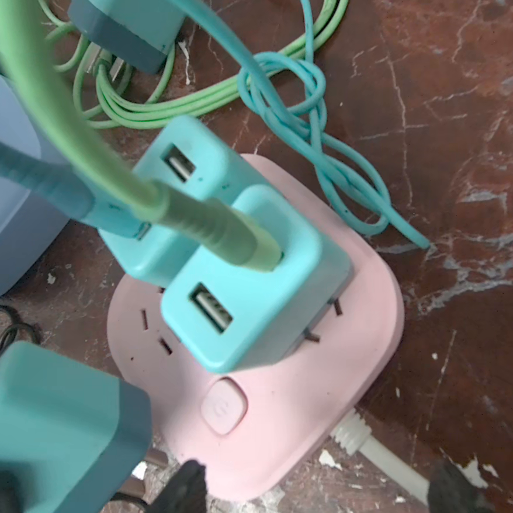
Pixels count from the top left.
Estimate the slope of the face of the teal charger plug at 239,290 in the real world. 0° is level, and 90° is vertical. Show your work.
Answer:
Normal (right, down, forward): (-0.39, -0.15, -0.91)
Up: (-0.45, -0.19, -0.87)
Result: 5 degrees.
